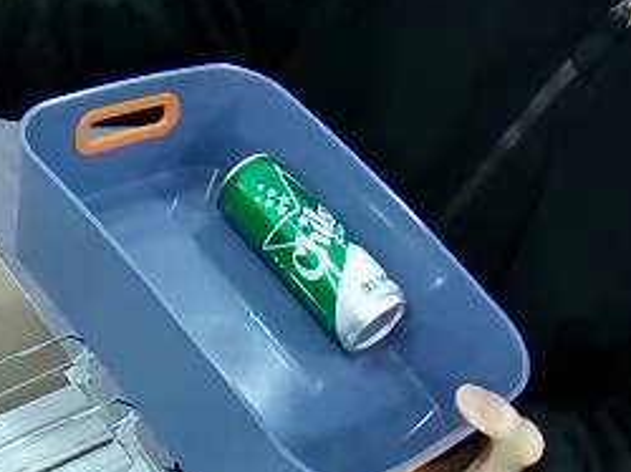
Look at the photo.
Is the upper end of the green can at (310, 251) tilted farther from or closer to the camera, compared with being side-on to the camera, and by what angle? Farther by 21 degrees
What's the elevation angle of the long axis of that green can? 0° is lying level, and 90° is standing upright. 0 degrees
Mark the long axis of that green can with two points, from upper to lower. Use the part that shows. (231, 170) and (386, 335)
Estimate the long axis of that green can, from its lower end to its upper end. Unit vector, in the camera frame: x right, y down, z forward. [-0.64, -0.67, 0.36]
